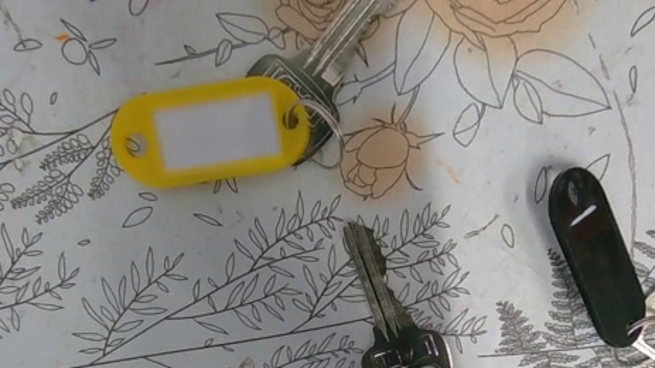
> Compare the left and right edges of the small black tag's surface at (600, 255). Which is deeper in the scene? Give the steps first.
Normal (right, down, forward): (0.33, -0.24, -0.92)
Result: right
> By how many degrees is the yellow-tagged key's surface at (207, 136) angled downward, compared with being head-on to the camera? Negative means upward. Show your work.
Normal (right, down, forward): (-0.17, -0.02, -0.98)
Result: -5
